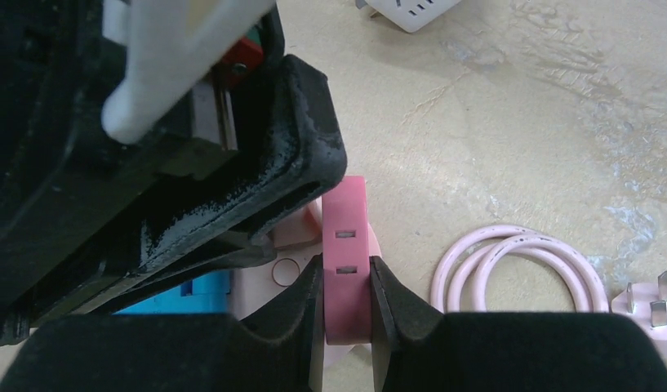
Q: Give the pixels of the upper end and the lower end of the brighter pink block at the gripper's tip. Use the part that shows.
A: <342, 176> and <349, 343>
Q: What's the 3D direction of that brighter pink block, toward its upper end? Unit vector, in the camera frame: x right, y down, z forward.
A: [-0.03, -0.97, 0.26]
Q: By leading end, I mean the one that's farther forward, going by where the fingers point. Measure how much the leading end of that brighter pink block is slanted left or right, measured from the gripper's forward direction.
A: 3 degrees left
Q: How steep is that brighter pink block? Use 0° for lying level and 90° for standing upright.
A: 0 degrees
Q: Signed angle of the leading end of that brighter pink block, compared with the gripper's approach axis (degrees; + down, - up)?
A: -29
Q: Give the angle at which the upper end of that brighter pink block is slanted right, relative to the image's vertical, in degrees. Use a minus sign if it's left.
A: -2
